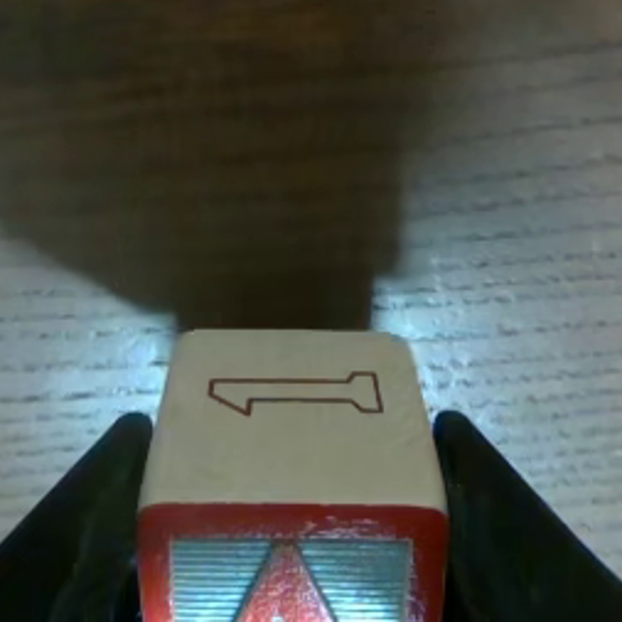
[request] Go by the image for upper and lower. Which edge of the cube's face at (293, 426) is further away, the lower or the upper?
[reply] Upper.
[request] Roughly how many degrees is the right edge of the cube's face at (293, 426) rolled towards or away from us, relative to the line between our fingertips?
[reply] 1 degree away.
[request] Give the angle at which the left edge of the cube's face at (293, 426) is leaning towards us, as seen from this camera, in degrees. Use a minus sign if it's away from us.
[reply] 4
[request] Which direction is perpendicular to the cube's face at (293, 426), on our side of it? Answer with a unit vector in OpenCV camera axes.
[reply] x=0.05, y=-0.86, z=-0.51
